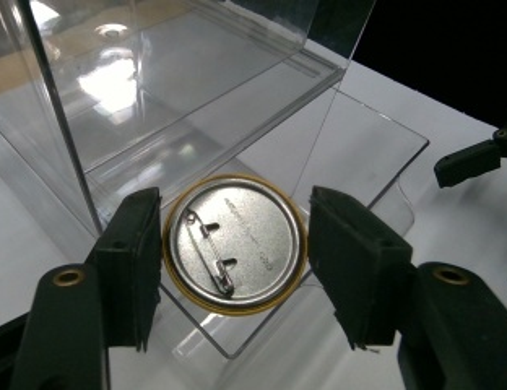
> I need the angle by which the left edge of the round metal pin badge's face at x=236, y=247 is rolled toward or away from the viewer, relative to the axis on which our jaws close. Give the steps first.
Normal (right, down, forward): [0.17, -0.37, -0.91]
Line between the fingertips: [0.99, 0.00, 0.15]
Result: 1° toward
